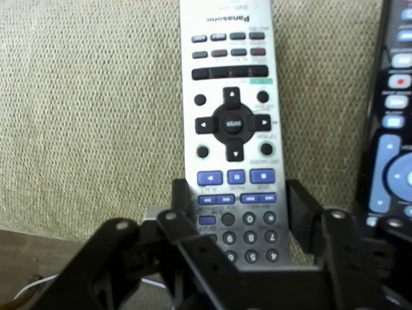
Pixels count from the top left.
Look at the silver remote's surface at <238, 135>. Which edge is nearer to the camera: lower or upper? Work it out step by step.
Normal (right, down, forward): (0.02, -0.11, -0.99)
Result: The lower edge.
